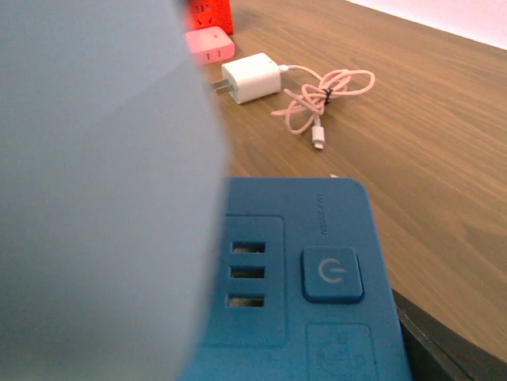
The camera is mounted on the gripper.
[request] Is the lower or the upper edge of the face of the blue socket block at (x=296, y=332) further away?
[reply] the upper edge
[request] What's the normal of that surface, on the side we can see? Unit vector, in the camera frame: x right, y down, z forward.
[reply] (0.02, -0.62, -0.78)
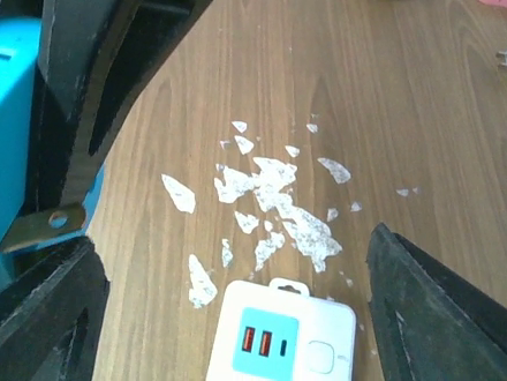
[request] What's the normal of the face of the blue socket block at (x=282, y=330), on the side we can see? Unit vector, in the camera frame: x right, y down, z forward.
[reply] (0.04, -0.36, -0.93)
